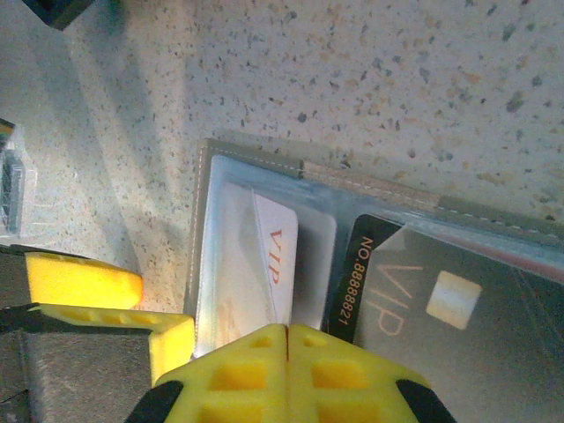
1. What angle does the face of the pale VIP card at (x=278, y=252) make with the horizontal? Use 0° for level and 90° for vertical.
10°.
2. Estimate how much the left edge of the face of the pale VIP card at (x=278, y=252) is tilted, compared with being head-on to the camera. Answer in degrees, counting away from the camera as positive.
50
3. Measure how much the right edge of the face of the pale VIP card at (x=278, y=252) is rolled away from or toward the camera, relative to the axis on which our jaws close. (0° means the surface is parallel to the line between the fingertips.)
Toward the camera by 48°.
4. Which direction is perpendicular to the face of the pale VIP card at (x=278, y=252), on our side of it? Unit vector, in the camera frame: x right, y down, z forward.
x=-0.76, y=-0.08, z=-0.65
